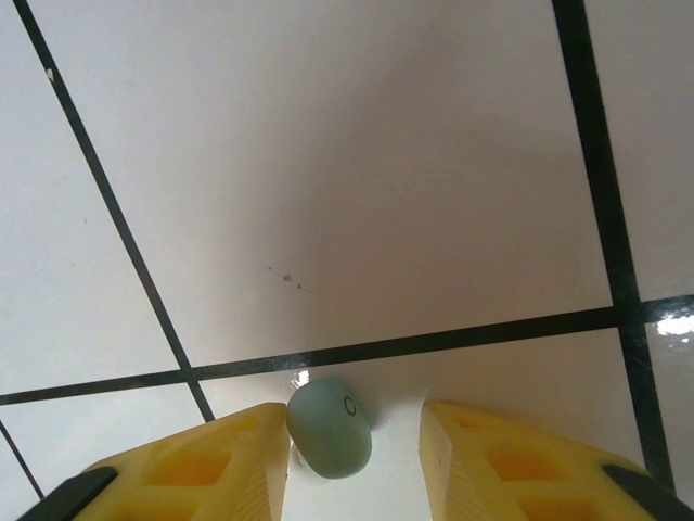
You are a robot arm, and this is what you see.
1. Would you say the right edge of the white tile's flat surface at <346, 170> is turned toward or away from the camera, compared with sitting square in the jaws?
Toward.
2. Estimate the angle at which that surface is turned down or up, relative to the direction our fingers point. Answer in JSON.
{"direction": "up", "degrees": 7}
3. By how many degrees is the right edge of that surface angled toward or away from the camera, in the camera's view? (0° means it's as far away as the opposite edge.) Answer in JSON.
{"direction": "toward", "degrees": 20}
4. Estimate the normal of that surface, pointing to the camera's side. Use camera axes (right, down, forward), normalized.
x=-0.34, y=0.31, z=-0.89
